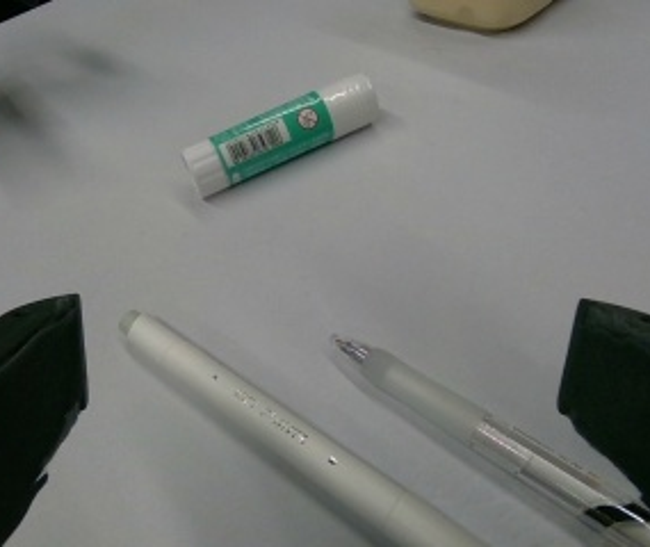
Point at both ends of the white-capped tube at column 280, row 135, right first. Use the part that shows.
column 373, row 90 and column 192, row 177
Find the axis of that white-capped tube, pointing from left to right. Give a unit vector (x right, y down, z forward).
x=0.87, y=-0.45, z=0.18
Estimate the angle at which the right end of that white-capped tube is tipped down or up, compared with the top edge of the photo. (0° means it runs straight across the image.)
26° up
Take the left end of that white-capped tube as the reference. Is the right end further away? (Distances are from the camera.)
yes
